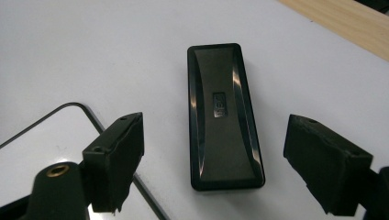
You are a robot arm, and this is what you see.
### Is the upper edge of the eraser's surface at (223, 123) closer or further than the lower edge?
Further.

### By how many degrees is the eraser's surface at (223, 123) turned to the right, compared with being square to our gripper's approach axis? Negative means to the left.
-7

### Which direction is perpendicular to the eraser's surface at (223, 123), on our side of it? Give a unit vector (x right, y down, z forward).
[-0.08, -0.41, -0.91]

